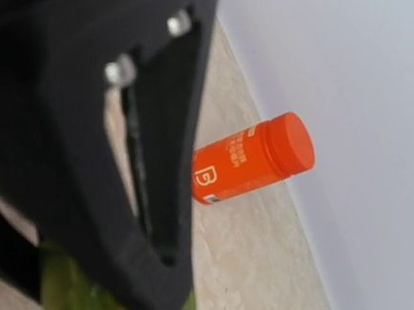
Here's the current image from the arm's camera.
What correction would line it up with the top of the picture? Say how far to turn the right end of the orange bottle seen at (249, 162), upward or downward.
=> turn it downward by 23 deg
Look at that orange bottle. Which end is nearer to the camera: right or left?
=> the right end
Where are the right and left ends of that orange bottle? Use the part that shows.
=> (310, 136) and (189, 187)
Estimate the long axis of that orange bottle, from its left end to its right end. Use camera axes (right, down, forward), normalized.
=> x=0.79, y=-0.36, z=-0.49
